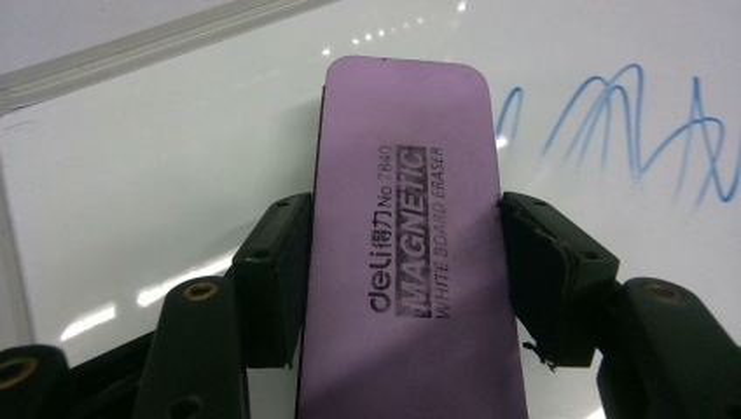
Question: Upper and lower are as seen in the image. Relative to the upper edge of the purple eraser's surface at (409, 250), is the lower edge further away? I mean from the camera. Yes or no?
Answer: no

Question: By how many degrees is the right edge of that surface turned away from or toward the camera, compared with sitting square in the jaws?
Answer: 4° away

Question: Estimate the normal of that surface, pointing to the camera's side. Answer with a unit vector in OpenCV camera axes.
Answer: (0.07, -0.36, -0.93)

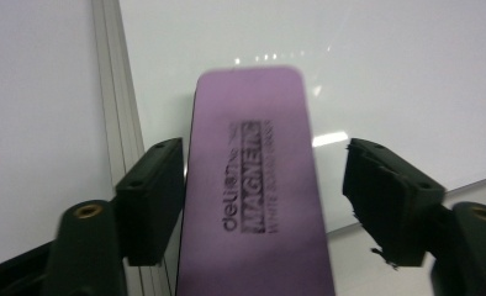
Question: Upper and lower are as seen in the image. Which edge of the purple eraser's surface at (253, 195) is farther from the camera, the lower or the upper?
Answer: upper

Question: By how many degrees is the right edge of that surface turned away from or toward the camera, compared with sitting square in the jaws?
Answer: 1° toward

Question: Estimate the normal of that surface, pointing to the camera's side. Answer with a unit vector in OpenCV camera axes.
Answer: (0.00, -0.48, -0.88)

